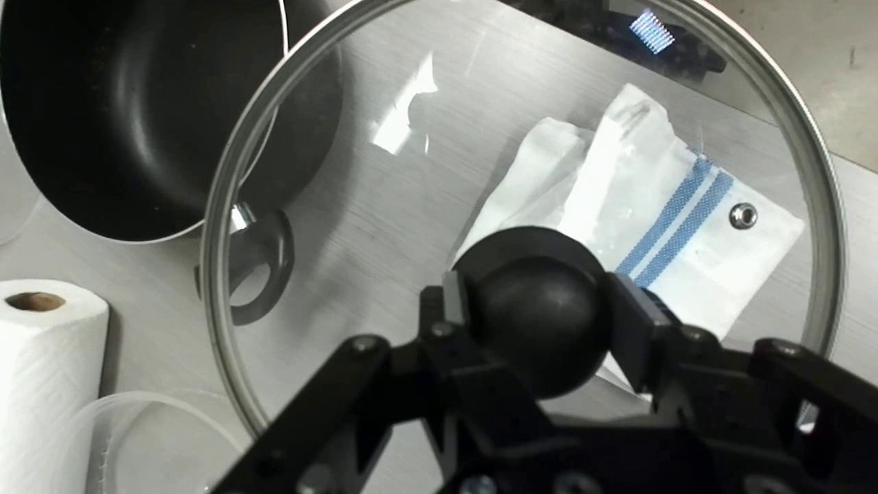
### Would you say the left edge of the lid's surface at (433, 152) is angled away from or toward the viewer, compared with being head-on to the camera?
Away from the viewer.

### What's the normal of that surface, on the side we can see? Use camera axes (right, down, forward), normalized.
x=-0.29, y=0.06, z=-0.96

